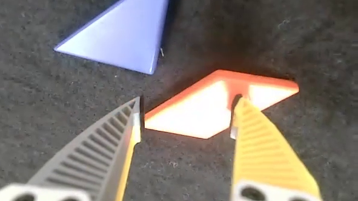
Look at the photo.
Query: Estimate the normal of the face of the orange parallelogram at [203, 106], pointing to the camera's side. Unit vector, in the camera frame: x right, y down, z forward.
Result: [-0.07, 0.60, -0.79]
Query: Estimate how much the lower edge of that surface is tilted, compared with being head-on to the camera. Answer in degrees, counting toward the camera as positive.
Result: -38
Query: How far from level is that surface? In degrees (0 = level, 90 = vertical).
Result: 8 degrees.
